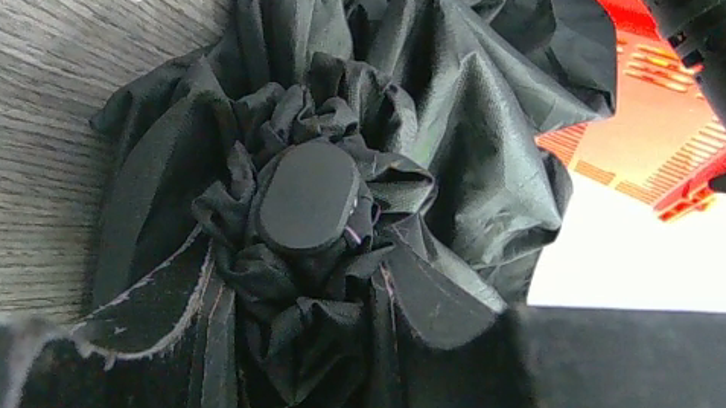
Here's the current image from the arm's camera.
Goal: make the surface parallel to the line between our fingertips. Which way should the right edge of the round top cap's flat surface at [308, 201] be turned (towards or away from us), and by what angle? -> Turn it 5 degrees away from us
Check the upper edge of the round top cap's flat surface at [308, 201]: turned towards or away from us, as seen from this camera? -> Away from us
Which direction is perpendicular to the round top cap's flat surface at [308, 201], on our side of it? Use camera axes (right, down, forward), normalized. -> (-0.02, -0.58, -0.82)
